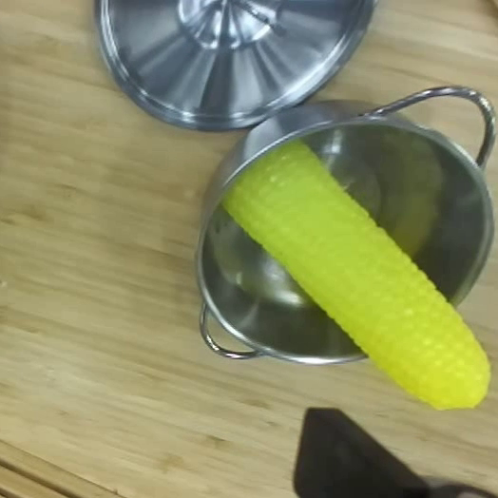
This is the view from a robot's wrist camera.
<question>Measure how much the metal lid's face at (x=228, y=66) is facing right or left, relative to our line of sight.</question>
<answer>3 degrees right</answer>
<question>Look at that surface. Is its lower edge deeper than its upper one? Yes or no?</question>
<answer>Yes</answer>
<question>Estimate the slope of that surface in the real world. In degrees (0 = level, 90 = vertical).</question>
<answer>4 degrees</answer>
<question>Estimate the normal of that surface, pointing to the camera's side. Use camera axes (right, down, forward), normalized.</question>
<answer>[0.08, 0.37, -0.92]</answer>
